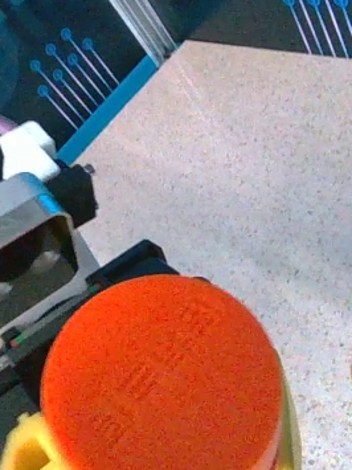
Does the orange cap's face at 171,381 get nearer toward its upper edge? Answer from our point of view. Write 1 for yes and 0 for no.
0
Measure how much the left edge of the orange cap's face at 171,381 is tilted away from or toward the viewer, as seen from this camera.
1 degree away
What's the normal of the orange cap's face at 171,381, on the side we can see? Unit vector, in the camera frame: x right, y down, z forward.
(-0.01, -0.58, -0.81)
